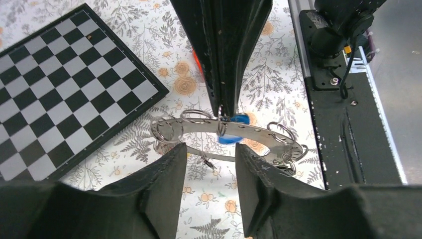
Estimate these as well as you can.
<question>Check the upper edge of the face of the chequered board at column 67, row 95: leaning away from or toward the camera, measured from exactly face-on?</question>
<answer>away</answer>
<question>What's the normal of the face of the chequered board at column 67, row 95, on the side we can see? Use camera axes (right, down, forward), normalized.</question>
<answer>[-0.03, -0.37, -0.93]</answer>
